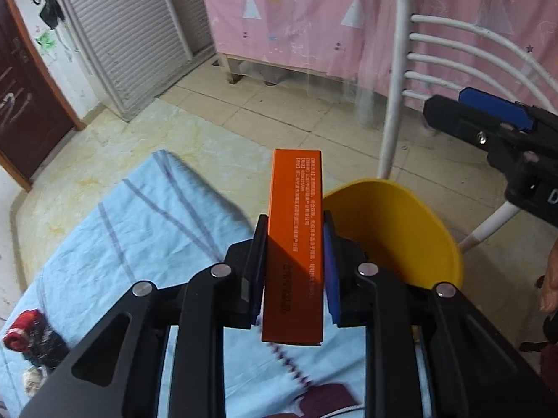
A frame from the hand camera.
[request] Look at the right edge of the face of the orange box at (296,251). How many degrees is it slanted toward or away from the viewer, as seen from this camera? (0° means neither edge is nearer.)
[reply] toward by 1 deg
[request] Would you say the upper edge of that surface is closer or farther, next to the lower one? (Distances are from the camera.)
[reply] farther
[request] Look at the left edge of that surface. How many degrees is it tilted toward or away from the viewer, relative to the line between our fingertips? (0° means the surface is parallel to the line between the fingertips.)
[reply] away by 2 deg
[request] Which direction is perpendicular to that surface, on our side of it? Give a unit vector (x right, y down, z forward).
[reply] x=-0.07, y=-0.44, z=-0.90
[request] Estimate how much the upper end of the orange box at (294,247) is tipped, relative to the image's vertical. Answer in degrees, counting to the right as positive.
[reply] 3
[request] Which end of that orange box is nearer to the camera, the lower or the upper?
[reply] lower
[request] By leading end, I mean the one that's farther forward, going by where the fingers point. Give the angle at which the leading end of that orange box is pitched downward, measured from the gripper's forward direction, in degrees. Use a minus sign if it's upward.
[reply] -38
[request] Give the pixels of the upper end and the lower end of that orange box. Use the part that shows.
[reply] (298,149) and (289,345)
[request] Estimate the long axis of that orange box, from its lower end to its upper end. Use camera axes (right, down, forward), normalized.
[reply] x=0.07, y=-0.90, z=0.43
